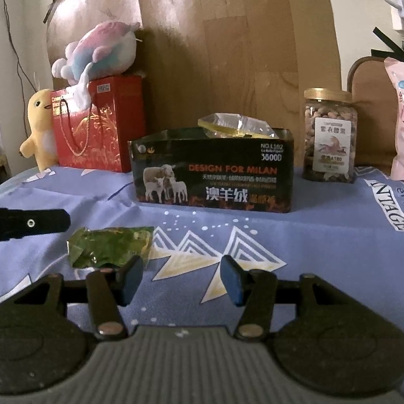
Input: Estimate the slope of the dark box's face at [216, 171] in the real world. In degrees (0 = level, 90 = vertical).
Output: 85°.
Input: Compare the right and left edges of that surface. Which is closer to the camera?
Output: Right.
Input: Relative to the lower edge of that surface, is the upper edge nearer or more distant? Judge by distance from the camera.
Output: Nearer.
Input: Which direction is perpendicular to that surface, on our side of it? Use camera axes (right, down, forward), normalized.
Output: (-0.28, 0.38, -0.88)
